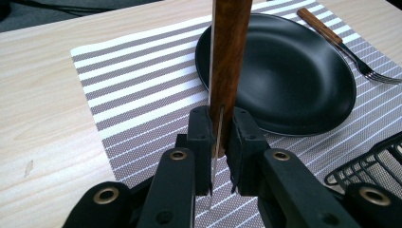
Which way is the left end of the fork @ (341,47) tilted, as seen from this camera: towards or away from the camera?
Away

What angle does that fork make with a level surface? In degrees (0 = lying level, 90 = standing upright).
2 degrees

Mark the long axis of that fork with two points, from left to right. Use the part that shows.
(299,8) and (389,89)

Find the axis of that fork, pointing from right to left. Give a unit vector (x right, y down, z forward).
x=-0.48, y=-0.79, z=0.37

